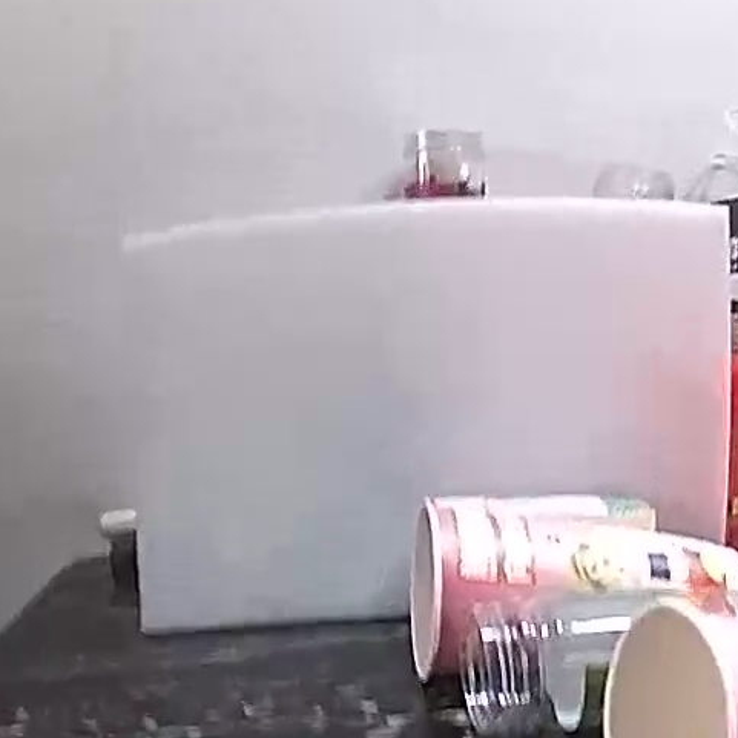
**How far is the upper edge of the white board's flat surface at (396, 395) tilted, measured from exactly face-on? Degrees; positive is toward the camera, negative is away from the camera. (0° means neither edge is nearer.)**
1

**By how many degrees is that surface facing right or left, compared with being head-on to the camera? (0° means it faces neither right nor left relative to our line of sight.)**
left by 3 degrees

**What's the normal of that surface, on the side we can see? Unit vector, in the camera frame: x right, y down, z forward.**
[-0.09, -0.01, -1.00]

